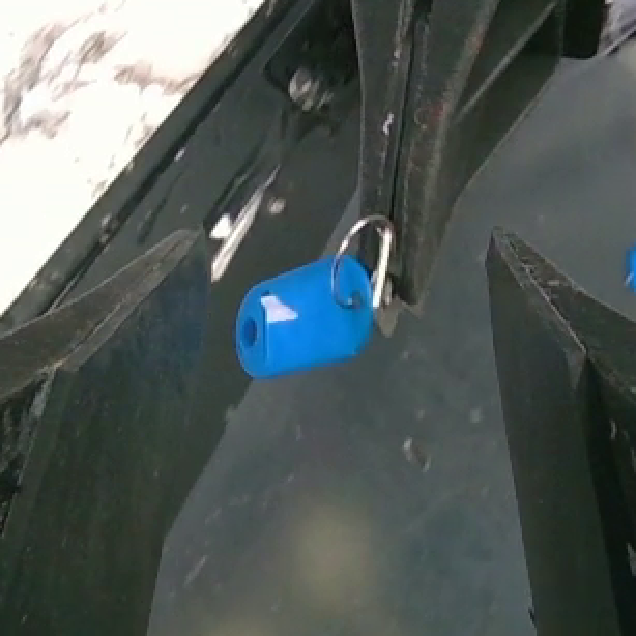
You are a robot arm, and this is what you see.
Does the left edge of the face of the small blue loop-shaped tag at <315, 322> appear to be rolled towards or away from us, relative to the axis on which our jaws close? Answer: Away
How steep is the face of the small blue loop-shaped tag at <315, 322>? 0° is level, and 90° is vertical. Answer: 69 degrees
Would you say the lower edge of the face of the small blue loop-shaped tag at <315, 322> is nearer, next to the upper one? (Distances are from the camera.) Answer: No
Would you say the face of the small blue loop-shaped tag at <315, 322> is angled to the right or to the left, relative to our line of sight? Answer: Left
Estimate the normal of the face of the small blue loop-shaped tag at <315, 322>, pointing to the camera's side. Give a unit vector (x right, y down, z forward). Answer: x=-0.53, y=0.17, z=-0.83
